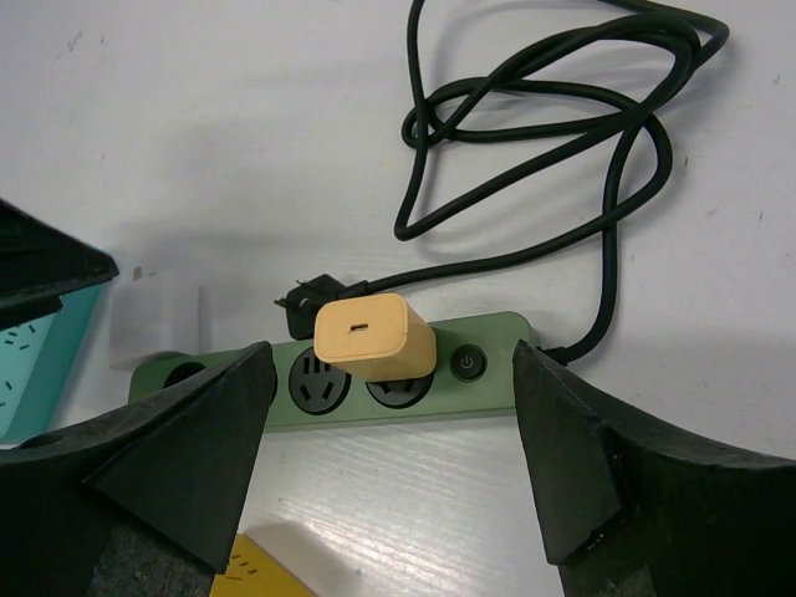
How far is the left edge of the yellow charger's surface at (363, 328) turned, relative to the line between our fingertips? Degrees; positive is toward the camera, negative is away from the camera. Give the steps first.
Normal (right, down, forward): [-0.36, -0.32, -0.88]
Line between the fingertips: [1.00, 0.00, -0.03]
Result: -19
